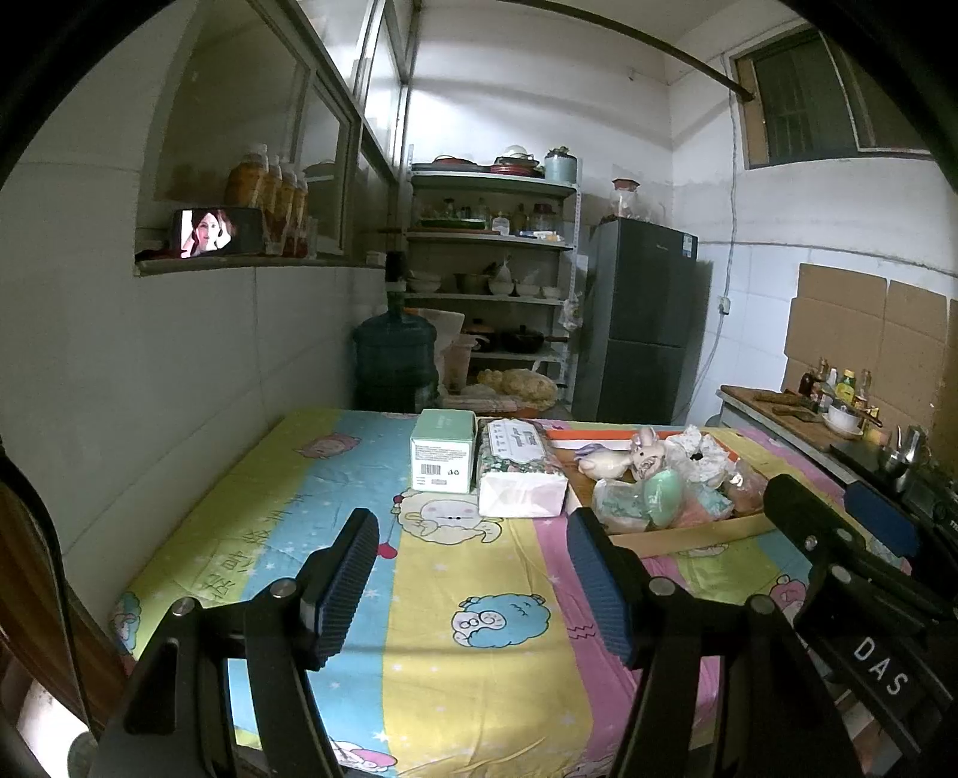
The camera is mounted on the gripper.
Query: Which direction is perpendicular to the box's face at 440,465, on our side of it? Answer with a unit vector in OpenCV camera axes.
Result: [-0.01, 0.24, -0.97]
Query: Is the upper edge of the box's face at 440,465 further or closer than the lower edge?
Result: Closer
